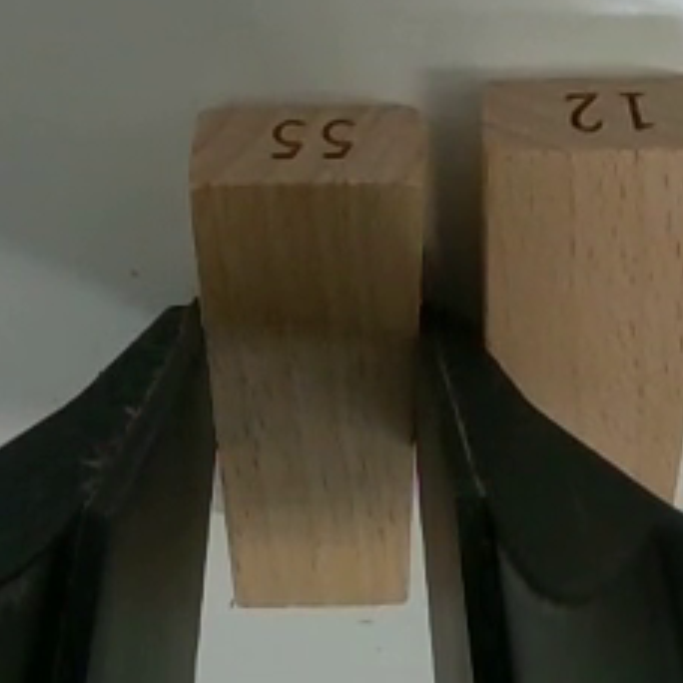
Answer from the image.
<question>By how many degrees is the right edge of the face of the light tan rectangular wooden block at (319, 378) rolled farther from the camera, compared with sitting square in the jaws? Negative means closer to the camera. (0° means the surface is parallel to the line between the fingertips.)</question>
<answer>0</answer>
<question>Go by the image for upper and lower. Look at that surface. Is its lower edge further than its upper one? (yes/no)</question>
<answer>Yes.</answer>
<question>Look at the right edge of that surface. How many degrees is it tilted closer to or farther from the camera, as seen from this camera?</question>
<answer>Closer to the camera by 2 deg.</answer>
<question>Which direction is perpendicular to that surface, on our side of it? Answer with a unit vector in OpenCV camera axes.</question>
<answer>x=-0.01, y=0.67, z=-0.74</answer>
